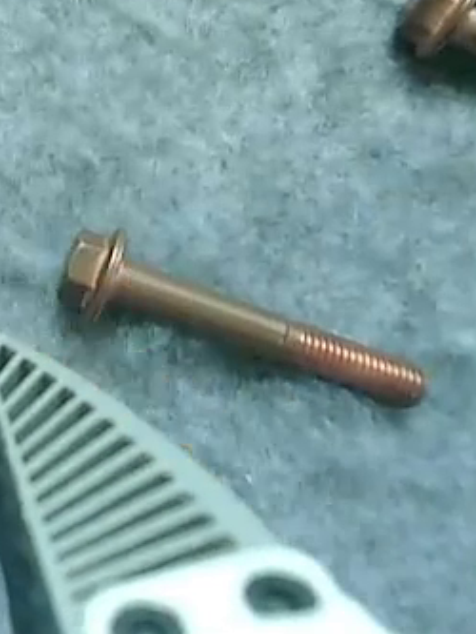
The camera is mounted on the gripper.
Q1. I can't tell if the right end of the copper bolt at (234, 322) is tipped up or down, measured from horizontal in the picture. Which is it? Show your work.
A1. Ends: right (423, 393); left (67, 259)
Result: down

